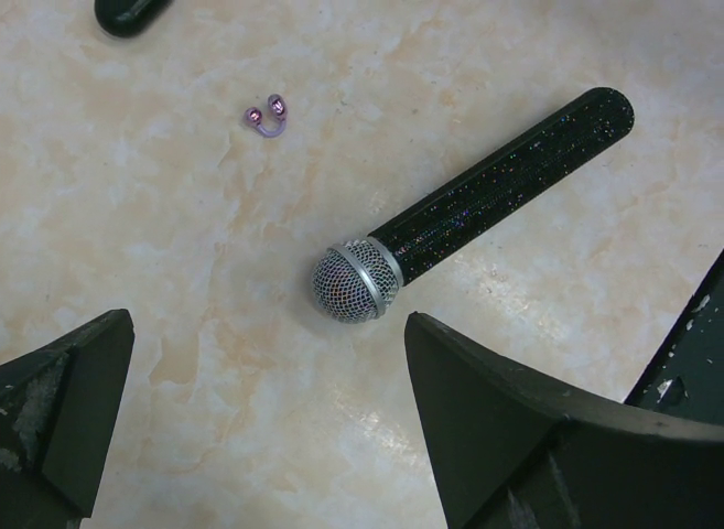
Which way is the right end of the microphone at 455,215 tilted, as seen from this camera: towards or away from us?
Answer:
Away
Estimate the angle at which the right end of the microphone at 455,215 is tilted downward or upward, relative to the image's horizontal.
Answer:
Up by 33°
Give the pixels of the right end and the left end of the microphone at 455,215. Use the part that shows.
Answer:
629,100 and 319,305
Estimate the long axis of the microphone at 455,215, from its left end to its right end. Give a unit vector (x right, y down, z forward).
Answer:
[0.79, -0.52, 0.33]
